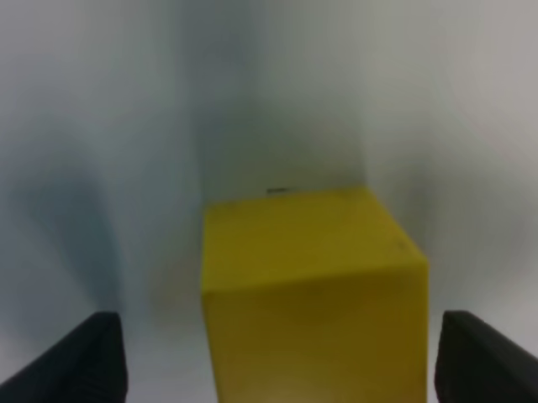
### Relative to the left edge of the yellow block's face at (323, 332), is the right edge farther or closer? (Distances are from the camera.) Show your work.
Normal (right, down, forward): (0.08, 0.33, -0.94)
Result: Farther.

